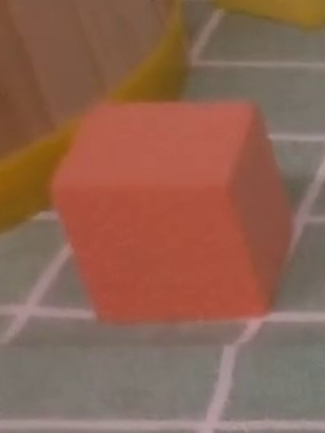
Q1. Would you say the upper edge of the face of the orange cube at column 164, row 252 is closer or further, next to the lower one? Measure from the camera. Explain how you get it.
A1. Normal (right, down, forward): x=-0.22, y=0.55, z=-0.80
Result: Closer.

